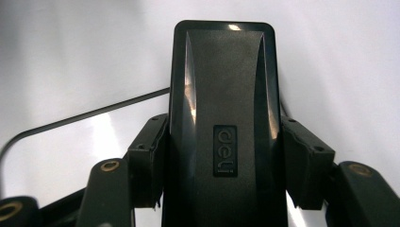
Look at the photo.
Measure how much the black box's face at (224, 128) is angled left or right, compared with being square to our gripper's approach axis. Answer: 1 degree left
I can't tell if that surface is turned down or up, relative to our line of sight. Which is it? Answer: up
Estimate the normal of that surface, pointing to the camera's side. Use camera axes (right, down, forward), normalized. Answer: [-0.01, -0.25, -0.97]
